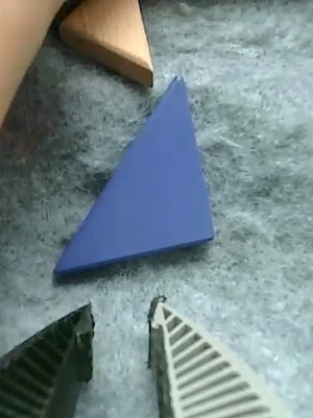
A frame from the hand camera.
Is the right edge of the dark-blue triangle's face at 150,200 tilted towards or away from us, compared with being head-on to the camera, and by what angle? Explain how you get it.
Normal (right, down, forward): (0.03, -0.27, -0.96)
Result: 1 deg away from us

